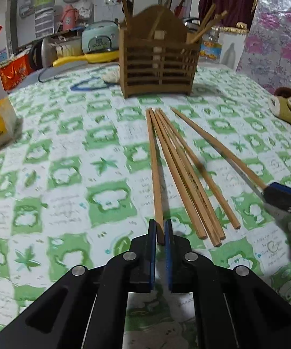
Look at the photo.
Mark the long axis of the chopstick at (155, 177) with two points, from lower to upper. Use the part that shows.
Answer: (162, 245) and (148, 109)
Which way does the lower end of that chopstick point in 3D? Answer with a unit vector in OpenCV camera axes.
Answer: x=0.05, y=0.78, z=-0.63
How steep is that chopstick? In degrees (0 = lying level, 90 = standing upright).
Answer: 1 degree.
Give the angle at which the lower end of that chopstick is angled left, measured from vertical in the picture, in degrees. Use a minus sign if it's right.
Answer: -6
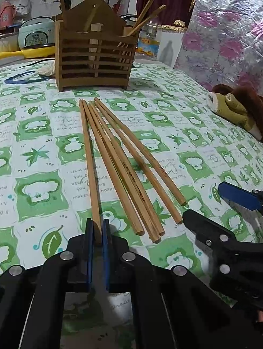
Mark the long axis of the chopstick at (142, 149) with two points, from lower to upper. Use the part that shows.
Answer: (185, 204) and (94, 97)
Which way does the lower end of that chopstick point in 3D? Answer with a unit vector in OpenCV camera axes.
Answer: x=0.52, y=0.74, z=-0.42
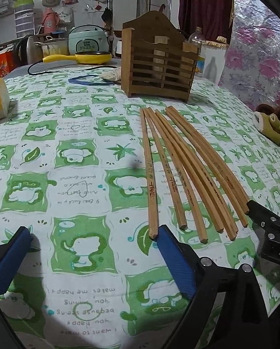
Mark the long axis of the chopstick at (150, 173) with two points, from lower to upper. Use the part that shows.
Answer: (153, 239) and (140, 109)
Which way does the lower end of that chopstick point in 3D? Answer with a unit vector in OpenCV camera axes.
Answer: x=0.03, y=0.74, z=-0.67
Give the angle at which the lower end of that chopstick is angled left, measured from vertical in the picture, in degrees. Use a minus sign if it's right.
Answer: -6
